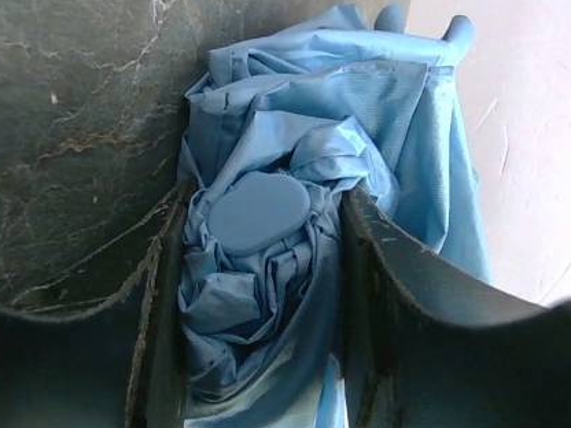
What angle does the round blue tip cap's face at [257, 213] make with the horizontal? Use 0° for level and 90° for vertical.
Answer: 88 degrees.
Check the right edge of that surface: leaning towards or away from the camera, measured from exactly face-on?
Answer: Towards the camera.
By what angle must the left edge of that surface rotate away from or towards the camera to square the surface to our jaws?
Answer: Turn it 8 degrees towards the camera.
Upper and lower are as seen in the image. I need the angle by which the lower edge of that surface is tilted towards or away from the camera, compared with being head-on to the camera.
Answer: 28 degrees towards the camera.
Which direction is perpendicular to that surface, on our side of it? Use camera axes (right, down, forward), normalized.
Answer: (-0.13, -0.46, -0.88)
